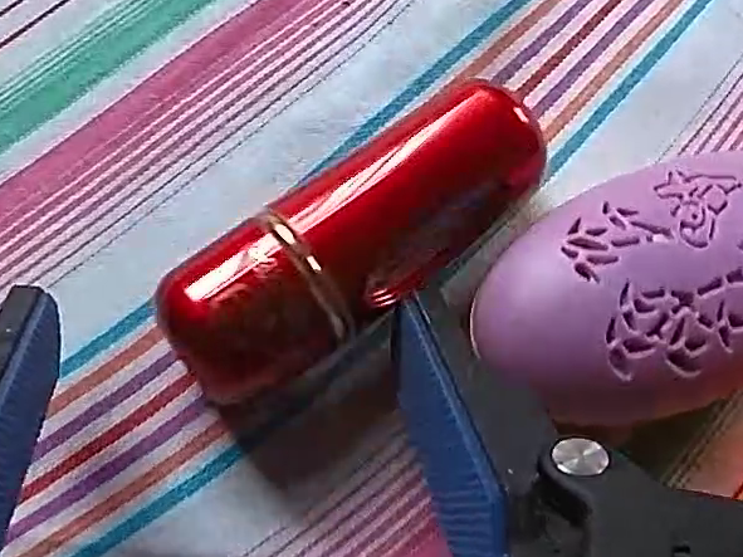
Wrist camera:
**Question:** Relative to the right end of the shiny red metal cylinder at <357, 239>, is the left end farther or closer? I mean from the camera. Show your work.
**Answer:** Ends: left <182, 361>; right <526, 110>
Axis, right to left (right, down, forward): x=-0.77, y=0.57, z=-0.28
Result: Closer.

